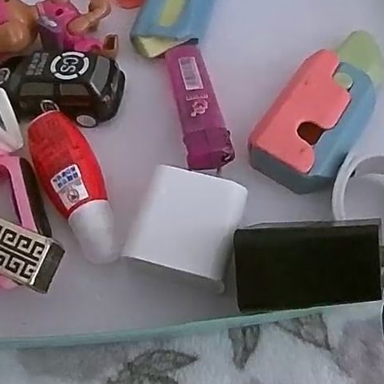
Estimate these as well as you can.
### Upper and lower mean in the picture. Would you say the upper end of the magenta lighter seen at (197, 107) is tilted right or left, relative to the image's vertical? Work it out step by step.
Ends: upper (179, 45); lower (215, 170)
Result: Left.

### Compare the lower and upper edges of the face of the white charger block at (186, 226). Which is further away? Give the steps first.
Normal (right, down, forward): [0.01, -0.41, -0.91]
Result: Upper.

